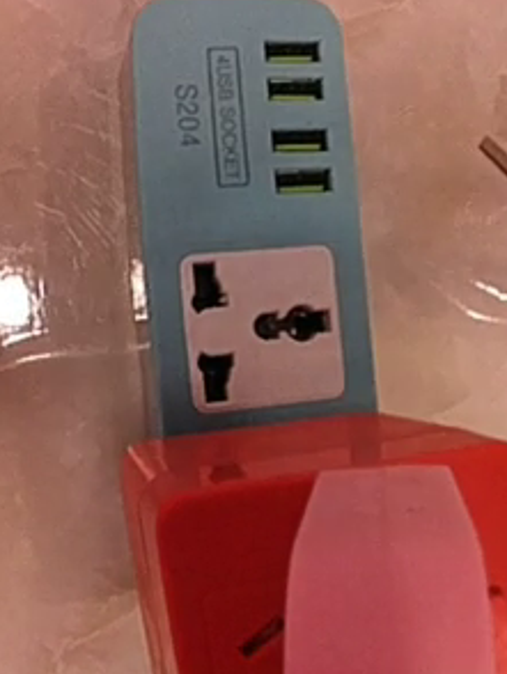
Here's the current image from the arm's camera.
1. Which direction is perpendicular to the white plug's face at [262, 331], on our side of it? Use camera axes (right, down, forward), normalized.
[0.20, -0.08, -0.98]
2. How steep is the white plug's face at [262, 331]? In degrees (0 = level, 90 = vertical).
1°
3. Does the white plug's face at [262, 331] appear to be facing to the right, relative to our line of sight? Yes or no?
Yes
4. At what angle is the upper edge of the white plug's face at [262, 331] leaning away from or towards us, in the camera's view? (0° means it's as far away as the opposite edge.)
Away from us by 5°
